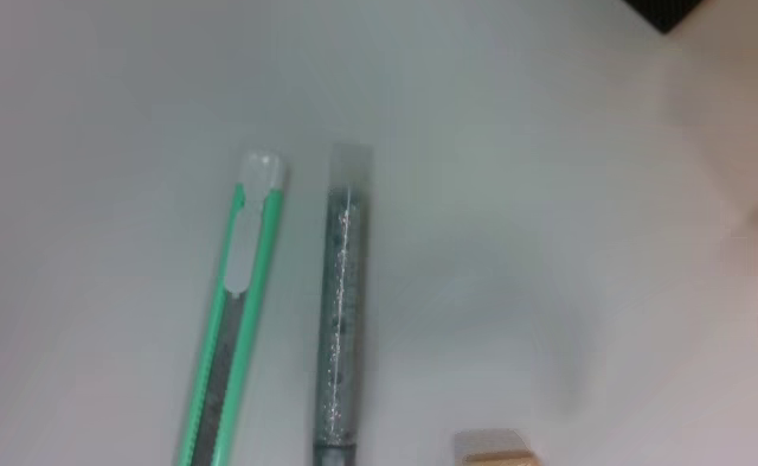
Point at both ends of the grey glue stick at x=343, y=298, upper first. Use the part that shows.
x=349, y=144 and x=335, y=465

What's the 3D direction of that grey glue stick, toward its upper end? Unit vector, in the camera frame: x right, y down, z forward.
[0.03, -0.98, 0.20]

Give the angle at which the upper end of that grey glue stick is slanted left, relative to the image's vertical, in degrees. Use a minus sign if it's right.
-3

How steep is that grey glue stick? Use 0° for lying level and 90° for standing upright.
5°

